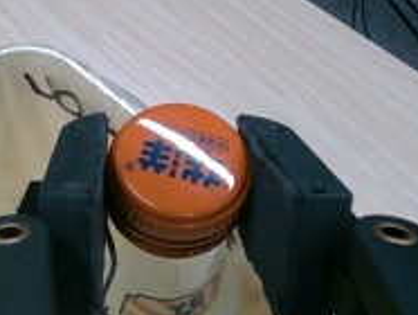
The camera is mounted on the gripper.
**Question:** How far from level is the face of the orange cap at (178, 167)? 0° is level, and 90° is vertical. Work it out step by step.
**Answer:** Normal (right, down, forward): (0.17, -0.62, -0.77)
Up: (0.20, -0.52, -0.83)
Result: 7 degrees.

